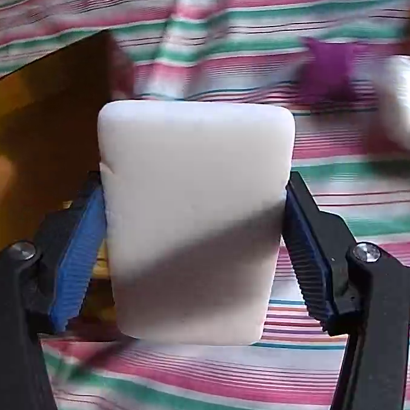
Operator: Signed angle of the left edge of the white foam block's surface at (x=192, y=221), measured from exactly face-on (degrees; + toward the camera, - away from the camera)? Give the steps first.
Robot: Normal (right, down, forward): (-0.03, 0.48, -0.87)
Result: -4
